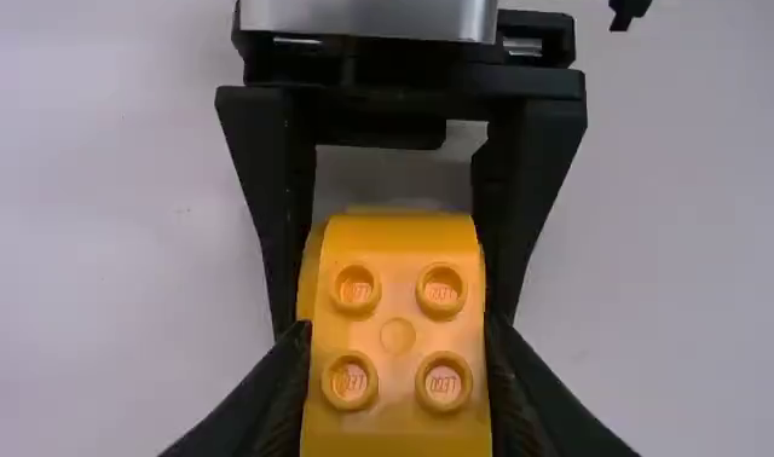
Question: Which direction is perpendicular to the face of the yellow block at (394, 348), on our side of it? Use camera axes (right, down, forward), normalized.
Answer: [-0.02, -0.40, -0.92]

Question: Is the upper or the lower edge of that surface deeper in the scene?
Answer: upper

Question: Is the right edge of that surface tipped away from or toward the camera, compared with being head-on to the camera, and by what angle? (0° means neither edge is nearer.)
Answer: 1° toward

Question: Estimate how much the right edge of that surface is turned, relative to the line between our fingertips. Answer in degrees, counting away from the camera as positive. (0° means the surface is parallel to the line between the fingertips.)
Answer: 0

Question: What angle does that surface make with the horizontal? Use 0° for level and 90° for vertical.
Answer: 7°

